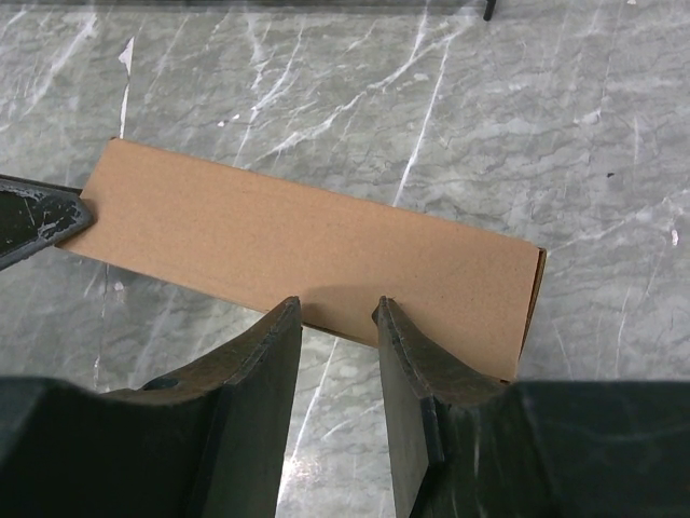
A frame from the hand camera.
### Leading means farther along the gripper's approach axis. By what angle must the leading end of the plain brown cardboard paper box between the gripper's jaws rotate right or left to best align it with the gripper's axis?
Turn it right by 75°

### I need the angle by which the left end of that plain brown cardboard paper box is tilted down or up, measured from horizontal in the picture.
Up by 14°

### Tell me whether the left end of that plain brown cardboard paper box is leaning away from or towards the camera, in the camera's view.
Away from the camera

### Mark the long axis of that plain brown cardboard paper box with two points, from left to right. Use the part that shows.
<79, 193> and <533, 307>

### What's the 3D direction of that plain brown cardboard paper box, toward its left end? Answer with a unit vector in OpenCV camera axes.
(-0.96, -0.24, 0.13)

